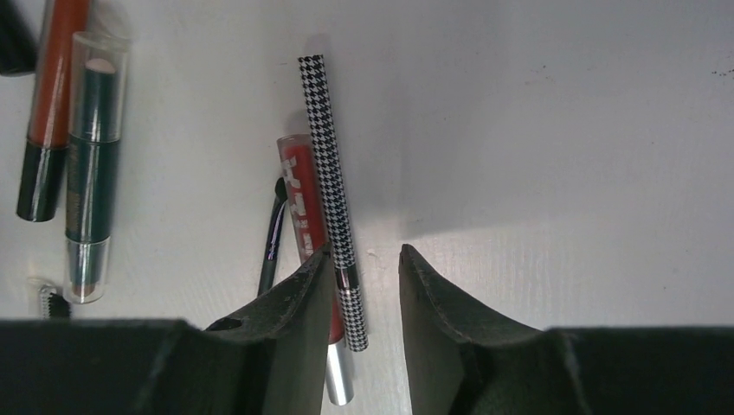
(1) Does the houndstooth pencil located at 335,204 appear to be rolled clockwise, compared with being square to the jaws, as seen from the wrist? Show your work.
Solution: Ends: upper 310,55; lower 359,351
Axis, lower to upper (right, down, forward): x=-0.12, y=-0.93, z=-0.35
Fingers: x=0.00, y=-0.78, z=0.63
Result: no
